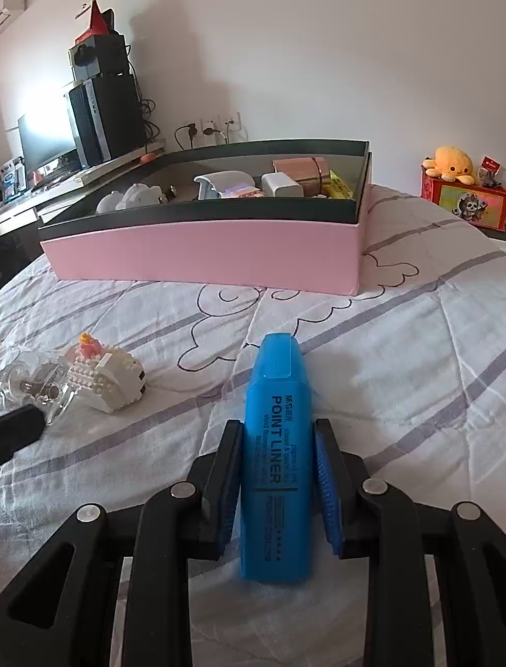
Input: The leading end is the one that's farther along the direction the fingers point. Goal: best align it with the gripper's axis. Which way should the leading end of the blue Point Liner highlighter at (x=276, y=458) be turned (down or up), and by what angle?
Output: Turn it 37 degrees down.
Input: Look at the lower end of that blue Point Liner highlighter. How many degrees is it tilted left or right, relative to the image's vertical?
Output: 1 degree left.
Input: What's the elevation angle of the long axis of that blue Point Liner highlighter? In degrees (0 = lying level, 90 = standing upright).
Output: 7 degrees.
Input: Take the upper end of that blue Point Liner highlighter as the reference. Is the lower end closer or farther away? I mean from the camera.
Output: Closer.
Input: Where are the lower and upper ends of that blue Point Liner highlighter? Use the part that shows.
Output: (x=274, y=581) and (x=278, y=333)
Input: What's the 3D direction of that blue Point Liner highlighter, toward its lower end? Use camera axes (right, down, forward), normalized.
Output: (-0.06, 0.75, -0.65)
